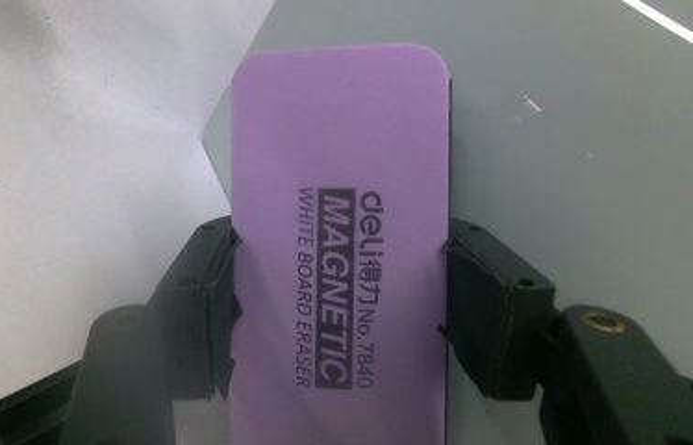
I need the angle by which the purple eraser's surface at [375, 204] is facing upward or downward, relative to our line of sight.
8° upward.

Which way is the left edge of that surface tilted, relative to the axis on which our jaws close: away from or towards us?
Away from us.

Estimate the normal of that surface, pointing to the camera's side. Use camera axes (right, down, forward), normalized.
x=-0.05, y=-0.09, z=-0.99

